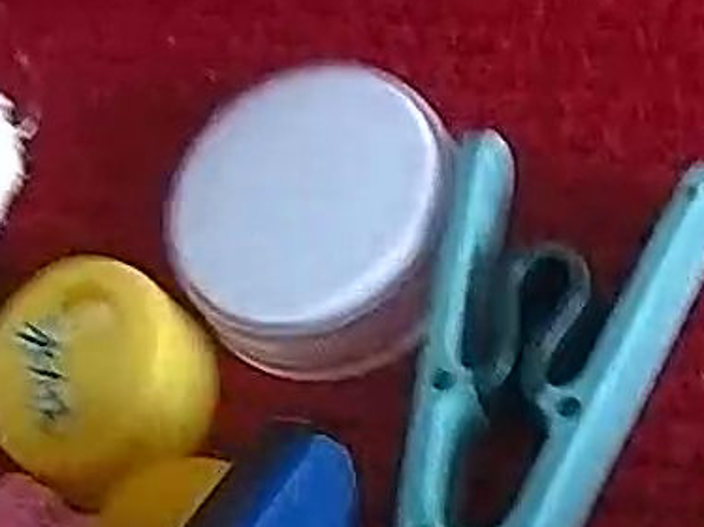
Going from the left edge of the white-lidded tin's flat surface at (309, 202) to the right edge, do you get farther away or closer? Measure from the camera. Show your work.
Normal (right, down, forward): [-0.37, -0.44, -0.82]
Result: Closer.
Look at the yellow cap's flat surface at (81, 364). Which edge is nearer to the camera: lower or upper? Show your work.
Normal (right, down, forward): [-0.35, -0.46, -0.82]
Result: Lower.
